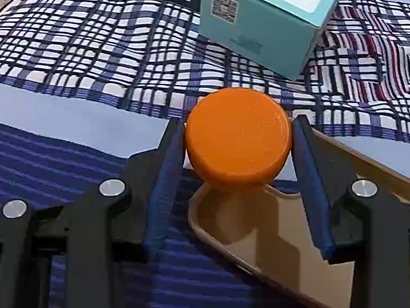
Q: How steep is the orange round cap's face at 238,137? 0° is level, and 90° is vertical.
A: 10 degrees
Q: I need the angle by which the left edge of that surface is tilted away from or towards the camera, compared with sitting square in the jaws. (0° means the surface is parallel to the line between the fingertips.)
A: 2 degrees towards the camera
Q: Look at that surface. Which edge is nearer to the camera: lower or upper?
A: The lower edge
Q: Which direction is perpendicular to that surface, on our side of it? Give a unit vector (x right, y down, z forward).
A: x=-0.04, y=-0.40, z=-0.92
